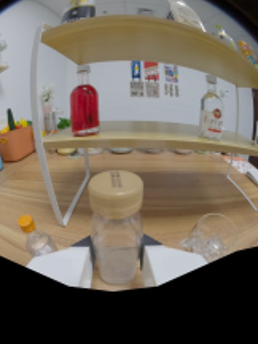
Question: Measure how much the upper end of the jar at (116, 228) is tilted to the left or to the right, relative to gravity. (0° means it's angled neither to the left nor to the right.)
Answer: 0°

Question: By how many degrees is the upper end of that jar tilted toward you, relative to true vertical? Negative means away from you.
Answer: -11

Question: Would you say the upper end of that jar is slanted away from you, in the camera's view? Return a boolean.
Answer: false

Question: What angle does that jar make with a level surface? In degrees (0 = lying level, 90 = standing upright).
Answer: 79°

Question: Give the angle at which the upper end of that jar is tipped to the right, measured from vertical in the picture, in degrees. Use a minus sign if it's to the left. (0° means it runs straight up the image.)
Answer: -1

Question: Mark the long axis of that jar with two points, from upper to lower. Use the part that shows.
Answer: (115, 171) and (118, 284)

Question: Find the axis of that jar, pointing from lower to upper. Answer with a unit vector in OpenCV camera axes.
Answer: x=0.00, y=-0.96, z=-0.27

